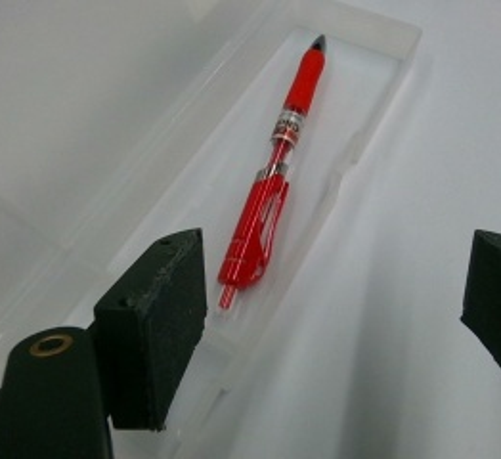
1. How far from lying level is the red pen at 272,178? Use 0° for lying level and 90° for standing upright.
1°.
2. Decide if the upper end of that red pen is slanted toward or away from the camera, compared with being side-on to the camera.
Away from the camera.
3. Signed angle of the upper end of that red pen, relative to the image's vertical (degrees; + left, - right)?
-18
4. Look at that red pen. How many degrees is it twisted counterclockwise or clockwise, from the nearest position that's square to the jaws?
Clockwise by 19°.
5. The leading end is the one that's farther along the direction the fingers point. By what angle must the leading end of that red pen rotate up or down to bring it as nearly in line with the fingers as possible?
Turn it down by 45°.
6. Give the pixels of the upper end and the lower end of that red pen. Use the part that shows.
318,38 and 229,310
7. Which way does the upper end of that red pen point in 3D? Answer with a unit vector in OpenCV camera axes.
(0.29, -0.87, 0.40)
